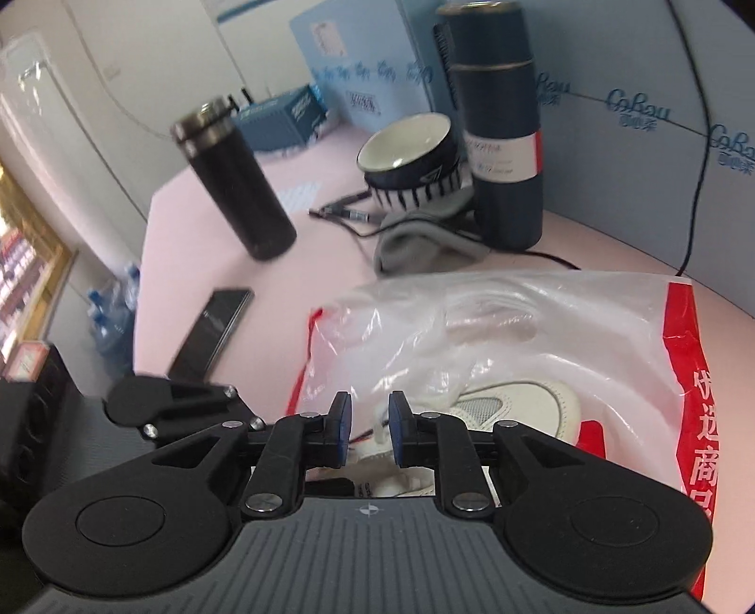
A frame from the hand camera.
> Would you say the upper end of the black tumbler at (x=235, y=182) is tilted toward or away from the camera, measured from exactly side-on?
Toward
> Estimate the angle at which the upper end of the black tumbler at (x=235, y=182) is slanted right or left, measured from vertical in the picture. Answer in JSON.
{"direction": "left", "degrees": 30}
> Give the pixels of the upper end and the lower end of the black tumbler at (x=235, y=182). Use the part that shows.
(x=195, y=108) and (x=279, y=256)
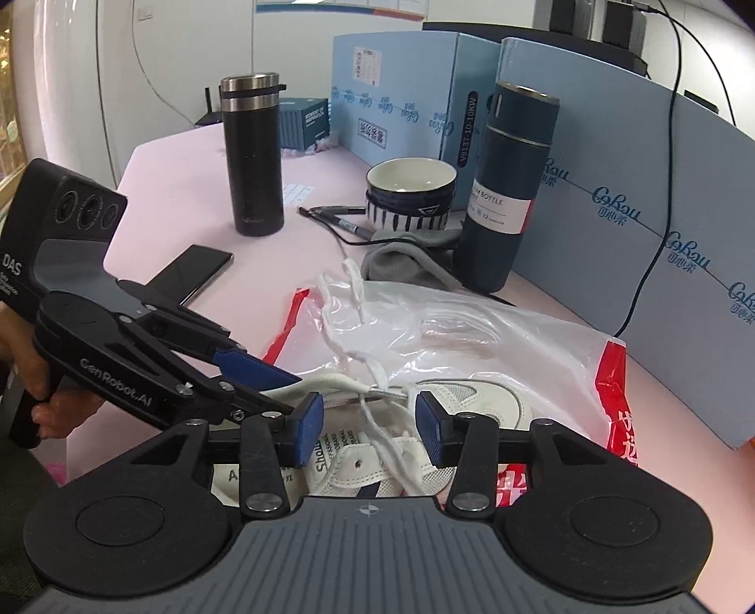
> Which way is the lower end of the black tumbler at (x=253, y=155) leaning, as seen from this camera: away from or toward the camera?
Away
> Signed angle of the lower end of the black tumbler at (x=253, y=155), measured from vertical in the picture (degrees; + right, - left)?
5
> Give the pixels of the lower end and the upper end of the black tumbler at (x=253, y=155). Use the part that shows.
(x=262, y=236) and (x=248, y=74)
